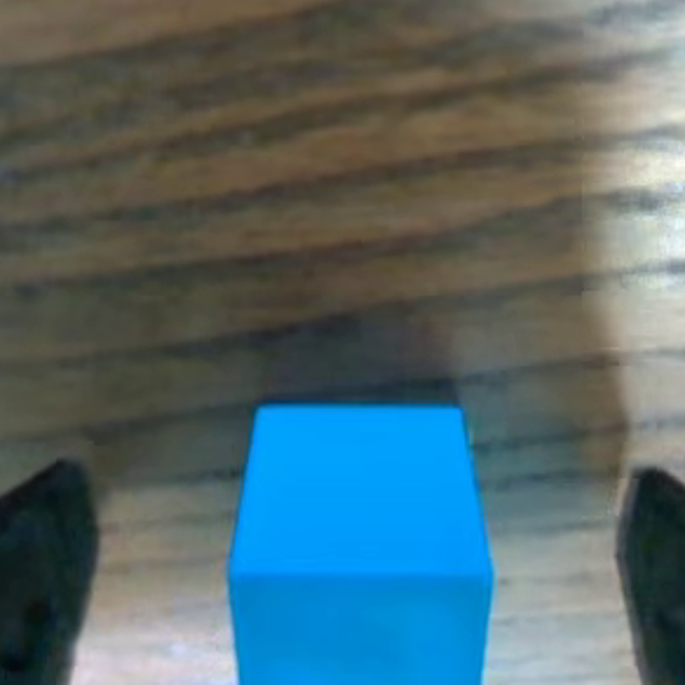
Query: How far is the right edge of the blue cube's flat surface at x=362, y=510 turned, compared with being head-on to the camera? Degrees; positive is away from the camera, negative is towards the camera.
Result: 0
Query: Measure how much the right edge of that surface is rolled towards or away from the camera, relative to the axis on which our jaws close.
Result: Away from the camera by 2°
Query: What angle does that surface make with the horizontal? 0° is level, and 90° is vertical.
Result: 86°
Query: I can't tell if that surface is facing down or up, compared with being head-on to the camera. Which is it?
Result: Up
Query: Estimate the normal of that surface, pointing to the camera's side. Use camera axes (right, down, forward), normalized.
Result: x=-0.01, y=-0.82, z=-0.58
